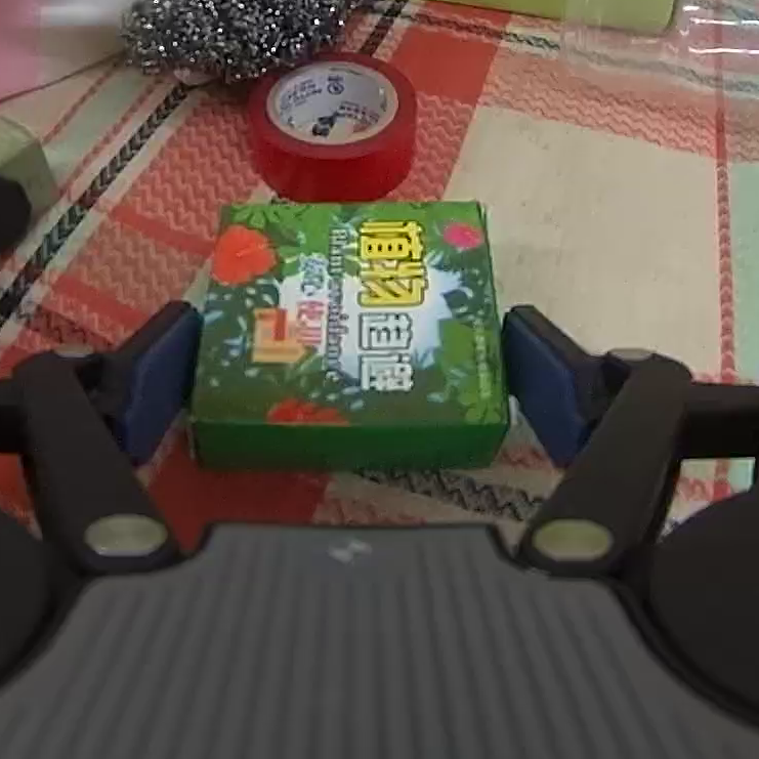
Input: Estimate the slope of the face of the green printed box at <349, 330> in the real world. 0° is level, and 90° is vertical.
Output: 1 degree.
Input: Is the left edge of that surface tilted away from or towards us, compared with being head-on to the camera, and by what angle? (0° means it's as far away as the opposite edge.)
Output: Away from us by 2 degrees.
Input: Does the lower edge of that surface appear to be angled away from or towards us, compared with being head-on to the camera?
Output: Towards us.
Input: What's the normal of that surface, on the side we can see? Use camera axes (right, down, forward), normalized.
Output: x=0.01, y=-0.51, z=-0.86
